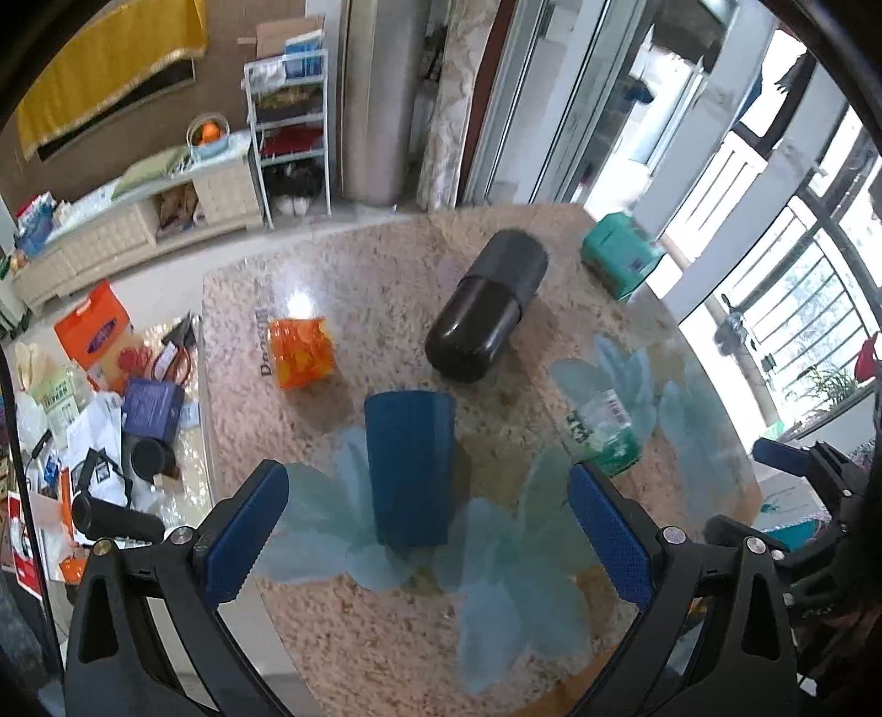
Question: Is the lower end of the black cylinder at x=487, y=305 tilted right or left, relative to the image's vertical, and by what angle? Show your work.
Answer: Ends: lower x=440, y=373; upper x=533, y=237
Result: Left by 34 deg.

